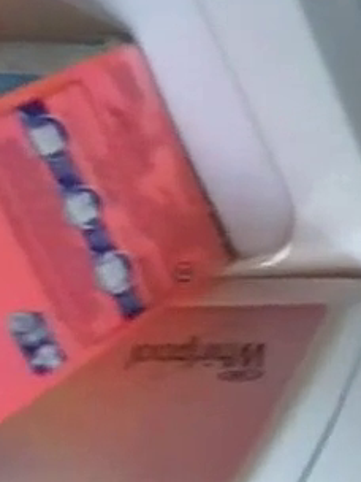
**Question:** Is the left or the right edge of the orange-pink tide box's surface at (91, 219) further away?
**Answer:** The right edge

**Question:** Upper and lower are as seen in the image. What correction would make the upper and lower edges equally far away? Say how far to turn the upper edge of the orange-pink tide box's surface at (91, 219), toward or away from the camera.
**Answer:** Turn it toward the camera by 1°

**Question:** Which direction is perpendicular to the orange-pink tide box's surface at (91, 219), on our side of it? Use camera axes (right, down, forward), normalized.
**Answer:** x=0.73, y=-0.01, z=-0.68

